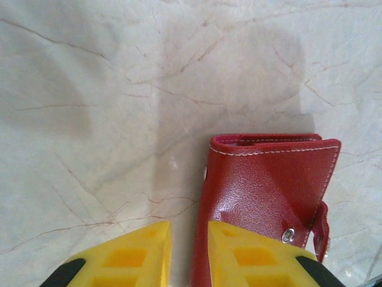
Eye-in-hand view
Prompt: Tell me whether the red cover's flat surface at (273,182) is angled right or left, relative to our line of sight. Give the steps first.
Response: Normal (right, down, forward): (0.35, 0.37, -0.86)
Result: Right.

